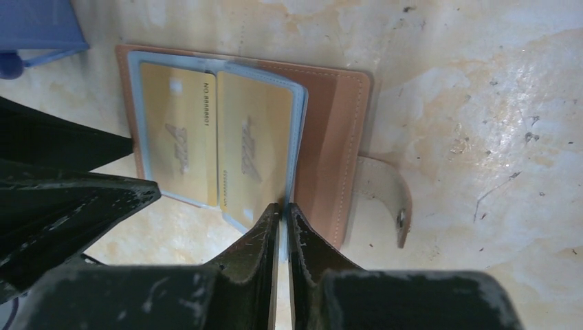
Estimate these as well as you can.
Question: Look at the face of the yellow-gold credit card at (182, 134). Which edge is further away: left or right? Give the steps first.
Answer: Normal (right, down, forward): x=-0.43, y=0.32, z=-0.84
Result: the left edge

